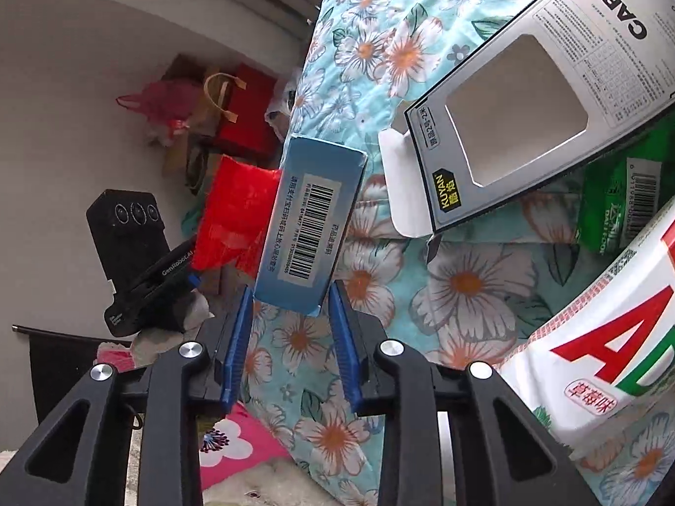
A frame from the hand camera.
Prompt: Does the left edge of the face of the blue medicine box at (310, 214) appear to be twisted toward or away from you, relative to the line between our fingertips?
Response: Away from me

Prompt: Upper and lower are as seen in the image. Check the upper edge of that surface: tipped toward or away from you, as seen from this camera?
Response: Toward me

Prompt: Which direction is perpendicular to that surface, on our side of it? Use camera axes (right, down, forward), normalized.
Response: (-0.07, 0.32, -0.95)

